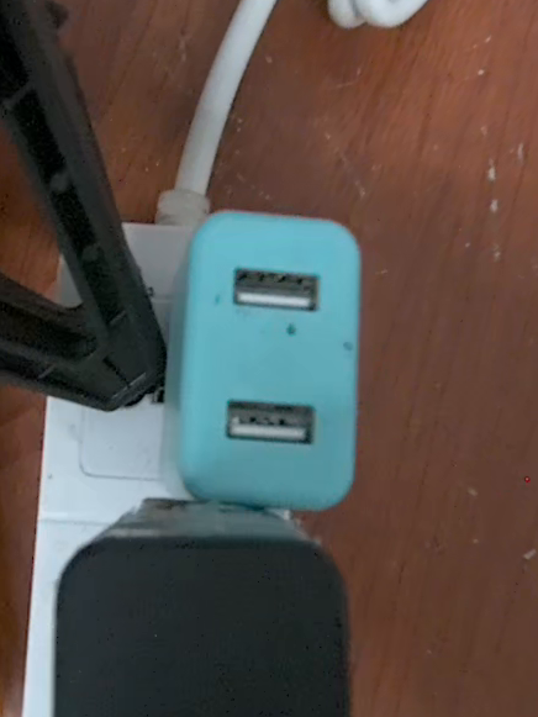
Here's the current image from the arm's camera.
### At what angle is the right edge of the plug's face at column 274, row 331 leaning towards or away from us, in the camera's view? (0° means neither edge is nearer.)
away by 7°

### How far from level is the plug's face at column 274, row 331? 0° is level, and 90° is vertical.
4°

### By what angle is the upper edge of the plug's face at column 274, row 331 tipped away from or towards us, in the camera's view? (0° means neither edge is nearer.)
away by 7°

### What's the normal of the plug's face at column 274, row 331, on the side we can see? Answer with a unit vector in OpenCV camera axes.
[0.12, -0.08, -0.99]

